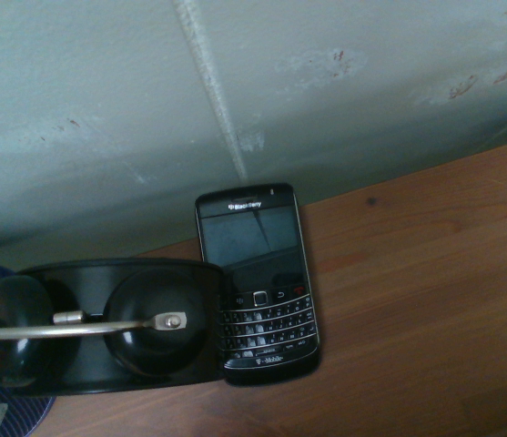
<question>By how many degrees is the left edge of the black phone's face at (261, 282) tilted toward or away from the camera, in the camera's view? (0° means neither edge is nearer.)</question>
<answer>toward the camera by 1°</answer>
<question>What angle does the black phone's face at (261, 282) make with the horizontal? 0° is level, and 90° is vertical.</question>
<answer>3°</answer>
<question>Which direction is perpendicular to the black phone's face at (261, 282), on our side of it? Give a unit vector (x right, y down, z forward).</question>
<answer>[0.01, -0.08, -1.00]</answer>
